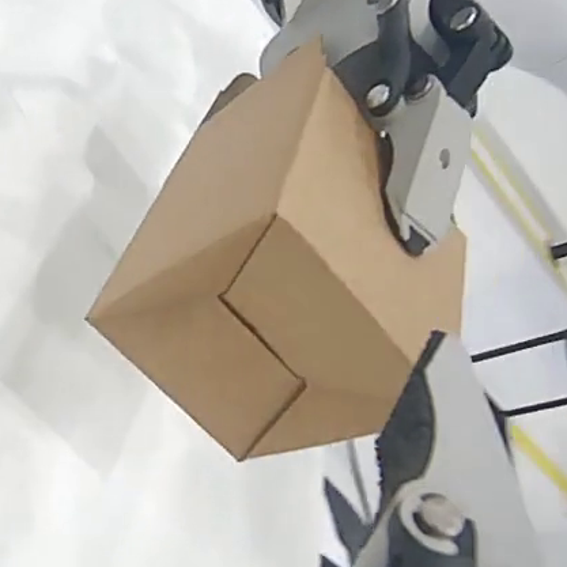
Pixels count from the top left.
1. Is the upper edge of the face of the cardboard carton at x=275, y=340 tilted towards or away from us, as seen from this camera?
towards
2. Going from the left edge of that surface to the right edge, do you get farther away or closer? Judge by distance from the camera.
closer
